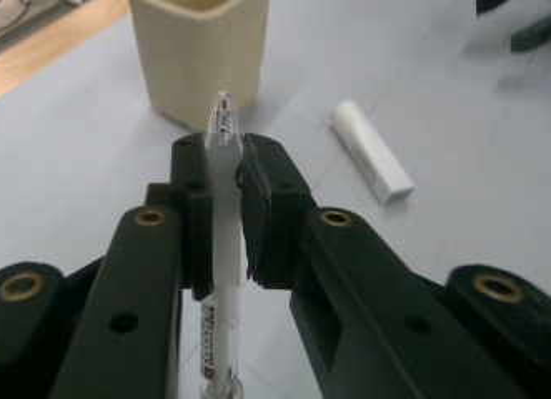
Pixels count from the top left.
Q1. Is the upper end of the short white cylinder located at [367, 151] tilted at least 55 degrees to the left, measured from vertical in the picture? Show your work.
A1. Ends: upper [337, 104]; lower [399, 200]
Result: no

